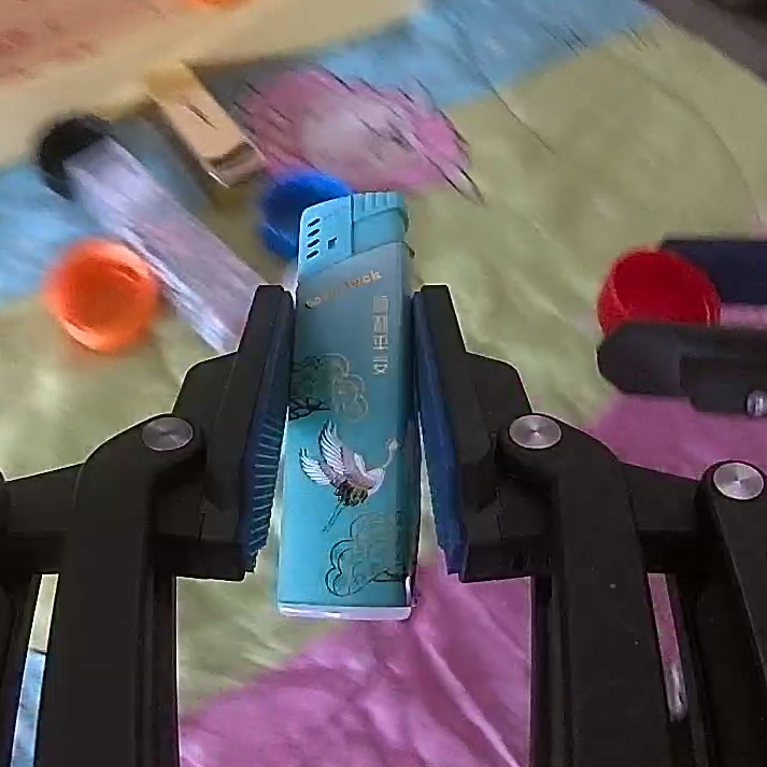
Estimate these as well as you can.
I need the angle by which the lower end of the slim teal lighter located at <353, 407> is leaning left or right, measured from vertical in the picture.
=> 1 deg left
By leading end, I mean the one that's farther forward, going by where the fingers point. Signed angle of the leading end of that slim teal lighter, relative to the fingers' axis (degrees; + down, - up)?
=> -38
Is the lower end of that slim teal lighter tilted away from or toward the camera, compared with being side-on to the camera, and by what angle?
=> 14 deg toward
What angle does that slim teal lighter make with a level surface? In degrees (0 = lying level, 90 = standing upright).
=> 12 deg
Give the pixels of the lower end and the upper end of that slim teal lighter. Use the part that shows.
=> <348, 619> and <356, 192>
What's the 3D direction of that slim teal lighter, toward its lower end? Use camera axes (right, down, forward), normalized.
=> (0.00, 0.97, -0.26)
